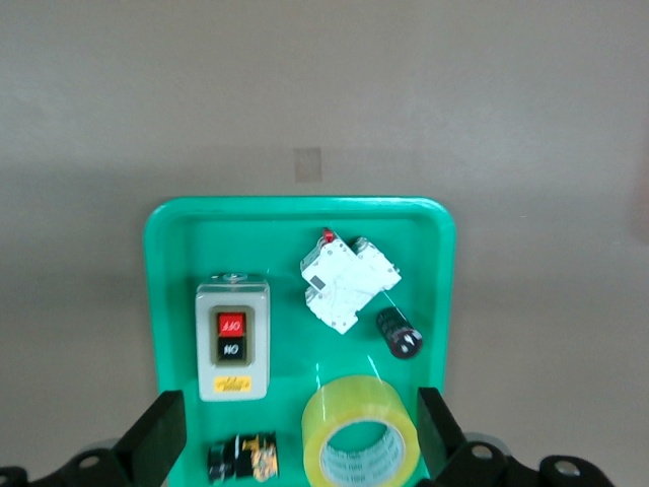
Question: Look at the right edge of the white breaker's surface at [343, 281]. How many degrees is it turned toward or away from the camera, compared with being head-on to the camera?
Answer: 9 degrees away

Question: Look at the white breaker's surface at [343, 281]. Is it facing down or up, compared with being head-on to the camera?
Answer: down

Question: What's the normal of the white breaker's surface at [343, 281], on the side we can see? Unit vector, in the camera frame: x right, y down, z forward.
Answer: x=0.11, y=0.21, z=-0.97

